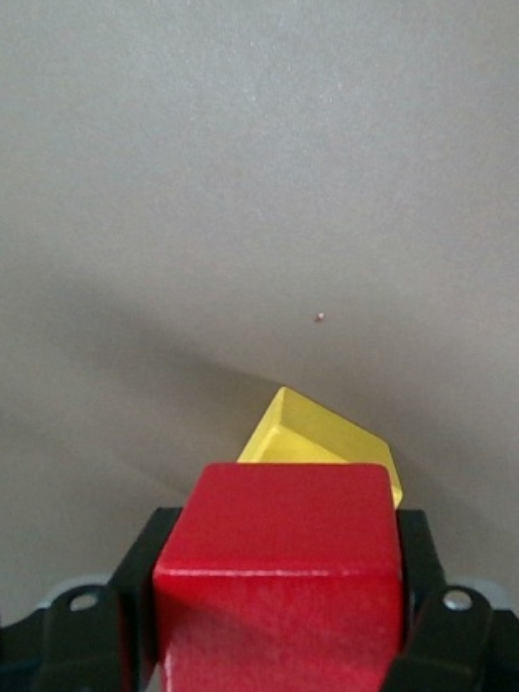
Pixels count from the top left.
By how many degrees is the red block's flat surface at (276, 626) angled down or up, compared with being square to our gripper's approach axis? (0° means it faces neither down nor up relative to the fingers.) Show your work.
Normal (right, down, forward): (-0.10, 0.25, -0.96)
Fingers: (0.11, -0.16, 0.98)
Result: down by 6 degrees
